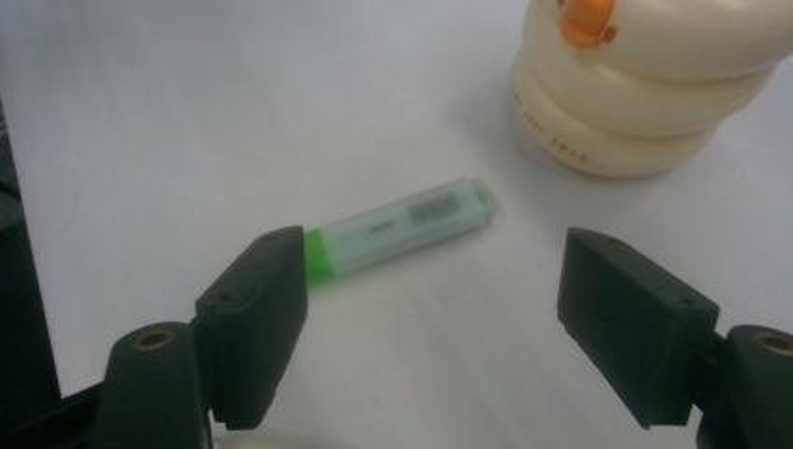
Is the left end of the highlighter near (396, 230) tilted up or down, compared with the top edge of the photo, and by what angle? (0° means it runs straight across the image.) down by 19 degrees
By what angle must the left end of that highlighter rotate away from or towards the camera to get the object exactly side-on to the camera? turn it away from the camera by 7 degrees
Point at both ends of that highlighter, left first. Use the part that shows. (301, 264) and (491, 197)
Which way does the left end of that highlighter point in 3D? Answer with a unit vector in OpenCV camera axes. [-0.94, 0.33, -0.11]
